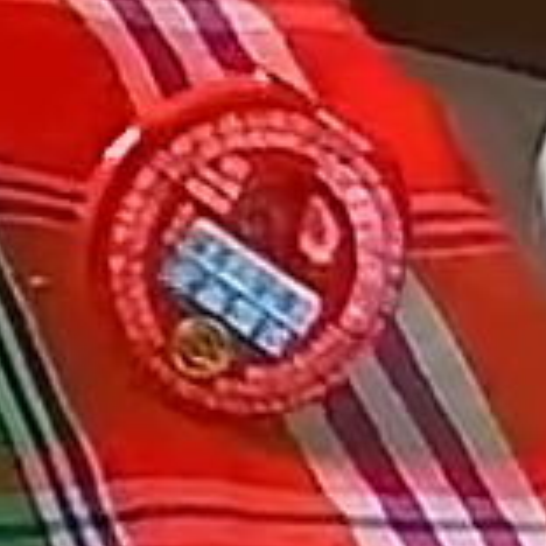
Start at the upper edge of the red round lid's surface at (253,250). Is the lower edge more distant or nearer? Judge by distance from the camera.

more distant

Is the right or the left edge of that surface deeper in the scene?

the right edge

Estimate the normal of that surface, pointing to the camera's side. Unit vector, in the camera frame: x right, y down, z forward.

[0.16, 0.29, -0.94]

